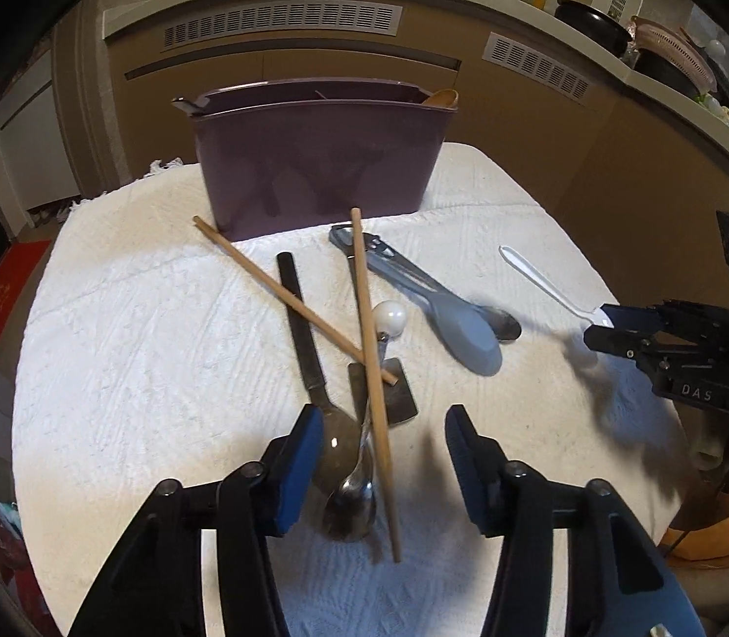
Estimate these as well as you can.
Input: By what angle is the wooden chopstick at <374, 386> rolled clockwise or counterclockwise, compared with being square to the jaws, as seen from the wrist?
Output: Counterclockwise by 10 deg
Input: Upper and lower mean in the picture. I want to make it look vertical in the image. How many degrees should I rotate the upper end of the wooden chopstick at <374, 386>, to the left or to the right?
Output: Turn it to the right by 7 deg
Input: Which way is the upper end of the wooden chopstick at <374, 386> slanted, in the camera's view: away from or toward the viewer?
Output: Away from the viewer
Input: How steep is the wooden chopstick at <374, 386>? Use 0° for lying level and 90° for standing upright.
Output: 3 deg
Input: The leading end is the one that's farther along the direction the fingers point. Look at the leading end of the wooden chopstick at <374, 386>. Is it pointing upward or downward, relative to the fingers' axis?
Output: Upward
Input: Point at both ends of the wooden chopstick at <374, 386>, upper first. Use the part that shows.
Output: <354, 207> and <398, 562>
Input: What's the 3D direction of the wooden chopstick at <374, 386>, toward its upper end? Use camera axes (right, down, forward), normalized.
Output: x=-0.10, y=-0.86, z=0.51
